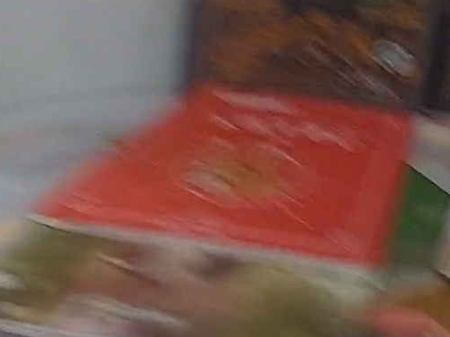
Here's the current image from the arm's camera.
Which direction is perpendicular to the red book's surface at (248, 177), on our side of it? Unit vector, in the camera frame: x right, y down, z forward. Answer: (0.02, -0.91, -0.42)
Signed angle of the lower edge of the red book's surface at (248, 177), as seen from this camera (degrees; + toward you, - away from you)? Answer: 64
